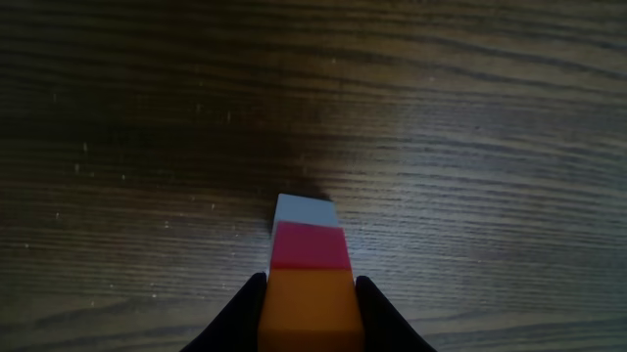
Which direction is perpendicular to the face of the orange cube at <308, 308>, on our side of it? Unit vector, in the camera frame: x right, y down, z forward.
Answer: (0.02, -0.93, -0.38)
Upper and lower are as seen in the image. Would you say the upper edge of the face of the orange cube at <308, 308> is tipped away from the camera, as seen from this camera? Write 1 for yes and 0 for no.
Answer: 1
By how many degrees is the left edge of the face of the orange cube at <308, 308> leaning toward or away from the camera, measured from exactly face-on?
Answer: 1° toward the camera
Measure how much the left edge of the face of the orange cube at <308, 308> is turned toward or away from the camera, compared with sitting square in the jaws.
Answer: 1° toward the camera
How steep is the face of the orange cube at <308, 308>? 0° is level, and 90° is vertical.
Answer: 85°
